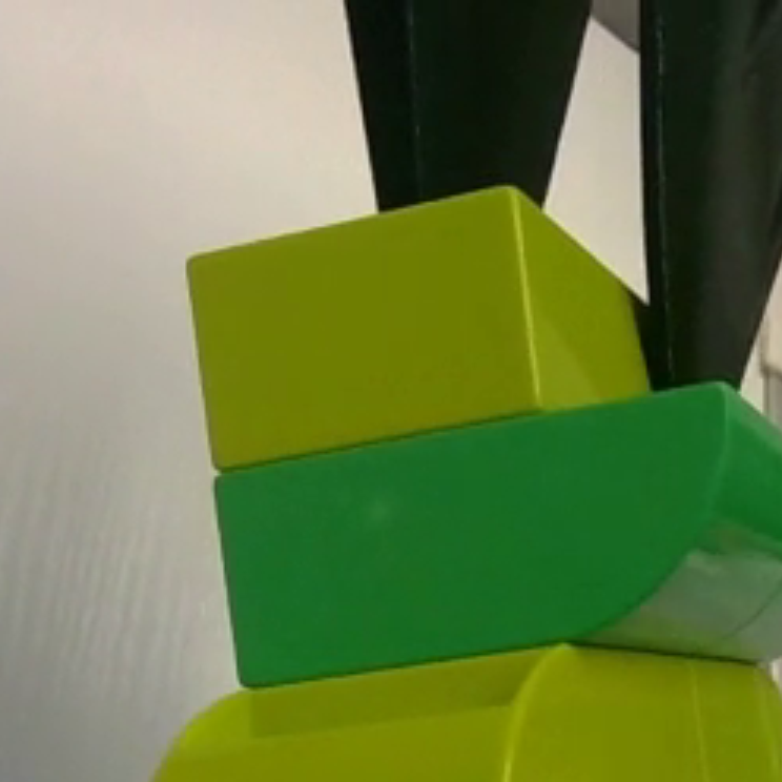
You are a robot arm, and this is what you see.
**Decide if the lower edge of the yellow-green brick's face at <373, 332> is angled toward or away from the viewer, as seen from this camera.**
toward the viewer

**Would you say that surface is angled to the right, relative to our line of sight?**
no

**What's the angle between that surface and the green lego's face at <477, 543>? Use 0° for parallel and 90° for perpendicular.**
1°

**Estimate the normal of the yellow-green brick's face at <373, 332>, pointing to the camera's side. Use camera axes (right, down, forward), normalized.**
[-0.45, -0.22, -0.86]

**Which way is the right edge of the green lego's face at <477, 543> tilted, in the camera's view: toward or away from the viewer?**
toward the viewer

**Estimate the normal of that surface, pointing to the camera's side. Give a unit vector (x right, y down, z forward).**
[-0.47, -0.22, -0.86]

